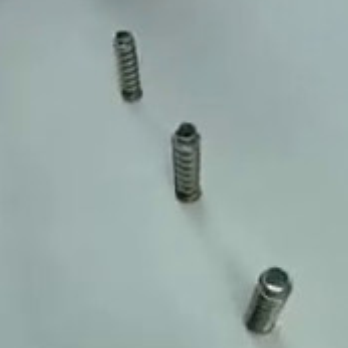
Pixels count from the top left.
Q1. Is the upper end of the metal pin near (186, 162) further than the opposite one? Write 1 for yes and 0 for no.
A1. 0

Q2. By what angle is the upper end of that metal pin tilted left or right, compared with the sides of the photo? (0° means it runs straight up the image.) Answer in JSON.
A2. {"direction": "left", "degrees": 2}

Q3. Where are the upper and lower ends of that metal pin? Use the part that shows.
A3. (185, 123) and (187, 202)

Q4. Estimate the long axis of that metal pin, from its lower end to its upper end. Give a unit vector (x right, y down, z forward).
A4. x=-0.04, y=-0.62, z=-0.78

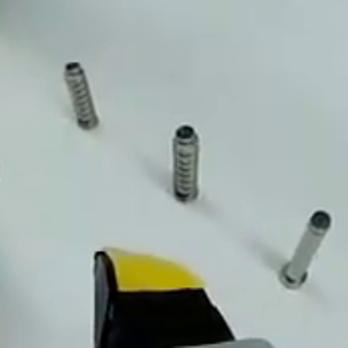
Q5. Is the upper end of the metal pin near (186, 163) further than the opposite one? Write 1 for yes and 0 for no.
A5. 0

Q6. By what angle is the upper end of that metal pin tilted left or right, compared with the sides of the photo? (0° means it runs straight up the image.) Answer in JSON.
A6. {"direction": "left", "degrees": 1}

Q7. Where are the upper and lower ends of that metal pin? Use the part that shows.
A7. (185, 125) and (185, 200)

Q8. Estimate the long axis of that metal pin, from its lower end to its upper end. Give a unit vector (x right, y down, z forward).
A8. x=-0.04, y=-0.61, z=-0.79

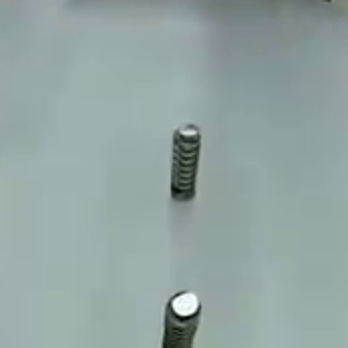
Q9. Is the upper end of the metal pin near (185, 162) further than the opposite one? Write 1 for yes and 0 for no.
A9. 0

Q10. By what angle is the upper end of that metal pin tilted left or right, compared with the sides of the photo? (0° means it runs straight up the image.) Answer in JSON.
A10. {"direction": "right", "degrees": 5}

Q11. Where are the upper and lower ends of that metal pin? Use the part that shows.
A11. (188, 124) and (181, 200)

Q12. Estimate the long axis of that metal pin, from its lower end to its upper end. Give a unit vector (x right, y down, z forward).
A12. x=0.04, y=-0.64, z=-0.77

